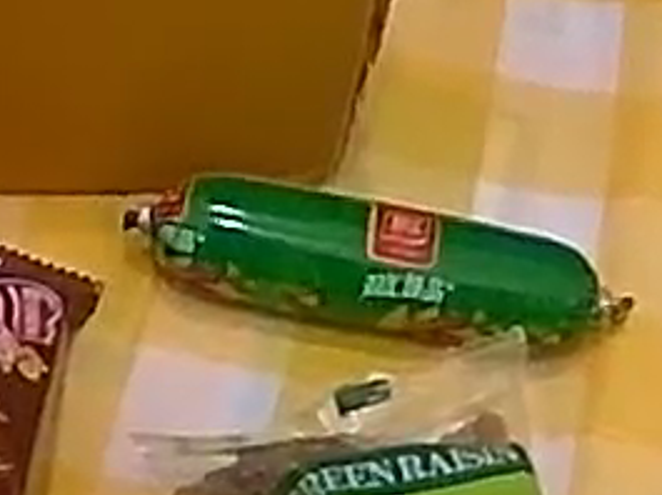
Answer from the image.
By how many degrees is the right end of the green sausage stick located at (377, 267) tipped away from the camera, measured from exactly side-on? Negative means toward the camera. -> 5
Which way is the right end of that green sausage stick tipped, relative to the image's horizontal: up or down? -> down
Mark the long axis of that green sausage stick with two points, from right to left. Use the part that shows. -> (627, 310) and (126, 223)
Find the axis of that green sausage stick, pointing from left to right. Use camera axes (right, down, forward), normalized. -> (0.98, 0.17, 0.06)
